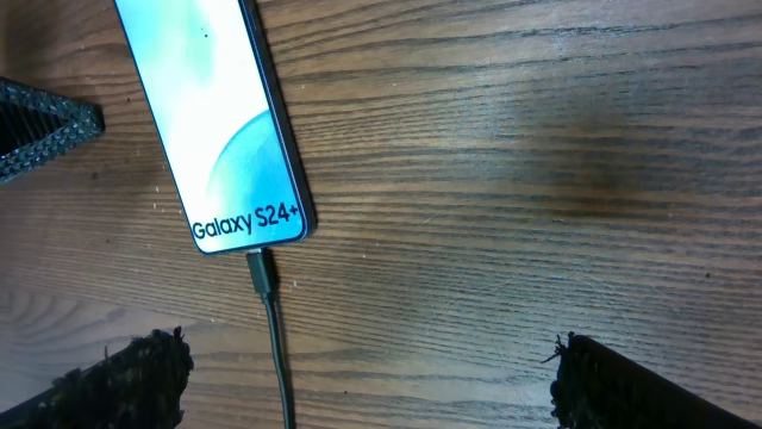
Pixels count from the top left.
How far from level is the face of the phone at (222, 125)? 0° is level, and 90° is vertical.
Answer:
1 degree
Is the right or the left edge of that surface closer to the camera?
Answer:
the right edge
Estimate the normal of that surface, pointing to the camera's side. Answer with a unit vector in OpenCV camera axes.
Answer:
(-0.40, 0.25, -0.88)
